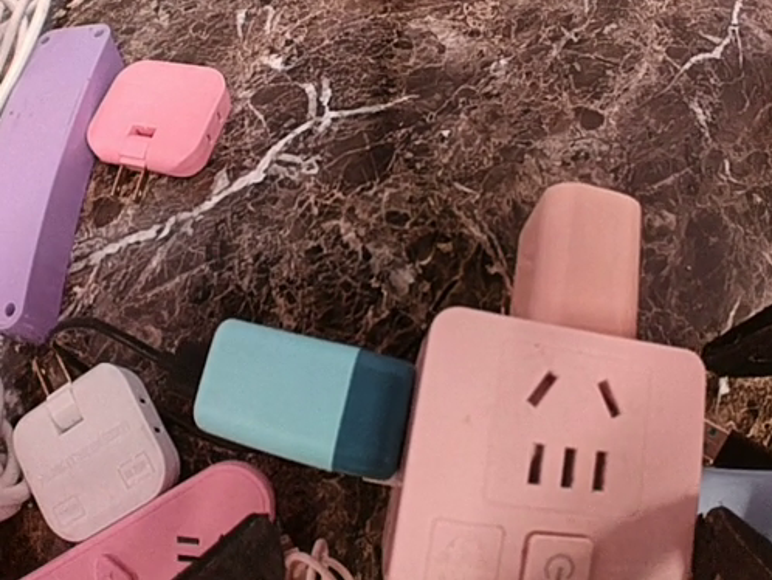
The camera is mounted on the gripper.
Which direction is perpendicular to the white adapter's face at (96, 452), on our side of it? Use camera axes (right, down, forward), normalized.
[-0.01, -0.30, -0.95]

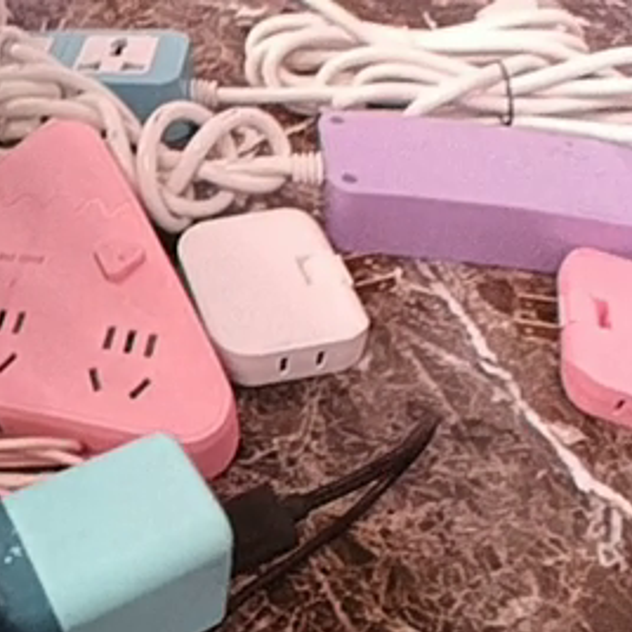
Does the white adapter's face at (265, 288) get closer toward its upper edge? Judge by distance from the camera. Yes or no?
No.

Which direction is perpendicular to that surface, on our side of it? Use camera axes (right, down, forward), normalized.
[0.13, -0.68, -0.72]

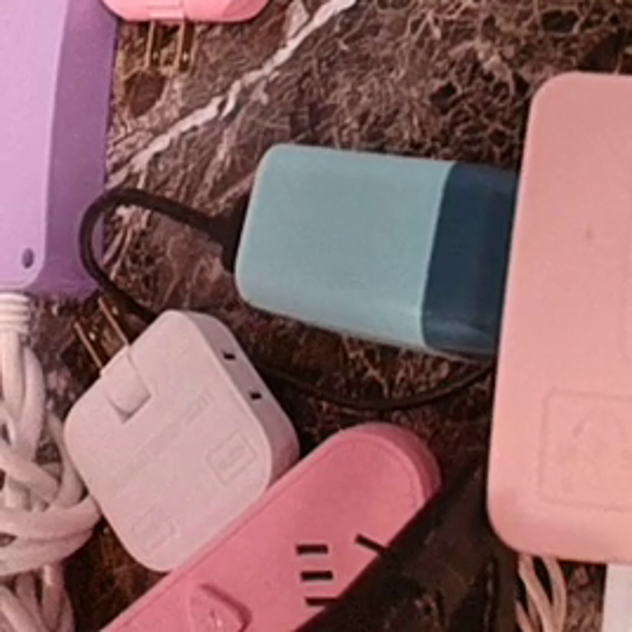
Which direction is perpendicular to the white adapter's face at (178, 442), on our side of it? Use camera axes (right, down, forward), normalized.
[-0.46, -0.06, -0.89]

